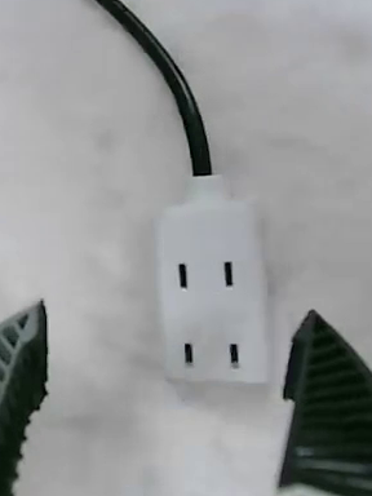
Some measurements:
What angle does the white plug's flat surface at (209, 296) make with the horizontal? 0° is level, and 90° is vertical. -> 1 degree
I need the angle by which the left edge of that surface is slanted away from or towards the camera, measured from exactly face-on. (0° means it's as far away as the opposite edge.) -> 4 degrees towards
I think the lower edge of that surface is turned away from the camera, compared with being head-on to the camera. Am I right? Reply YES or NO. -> YES
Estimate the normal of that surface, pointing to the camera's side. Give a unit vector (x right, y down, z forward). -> [0.03, 0.27, -0.96]
